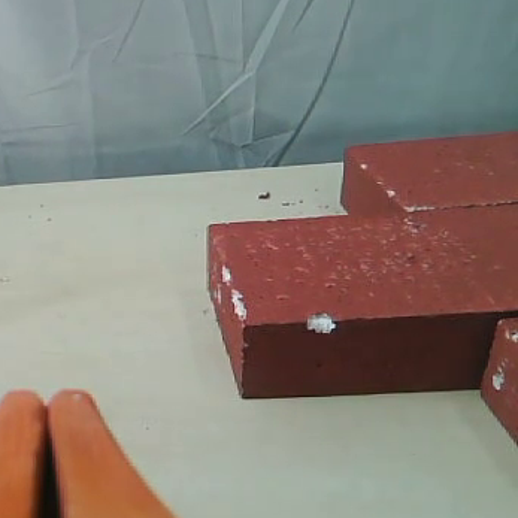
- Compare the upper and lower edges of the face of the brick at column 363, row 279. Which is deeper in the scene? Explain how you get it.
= Normal (right, down, forward): (0.04, -0.87, -0.49)
Result: The upper edge
